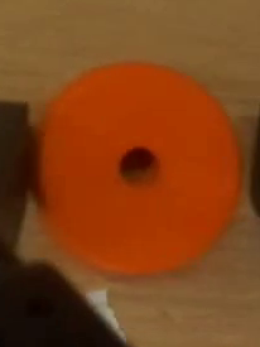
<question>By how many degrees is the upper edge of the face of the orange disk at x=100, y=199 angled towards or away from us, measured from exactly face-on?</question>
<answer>4° towards us.</answer>
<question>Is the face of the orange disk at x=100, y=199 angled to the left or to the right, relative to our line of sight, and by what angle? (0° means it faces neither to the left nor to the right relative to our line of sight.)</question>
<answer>13° to the right.</answer>
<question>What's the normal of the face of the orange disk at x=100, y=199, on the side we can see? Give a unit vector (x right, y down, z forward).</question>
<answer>x=0.25, y=0.04, z=-0.97</answer>
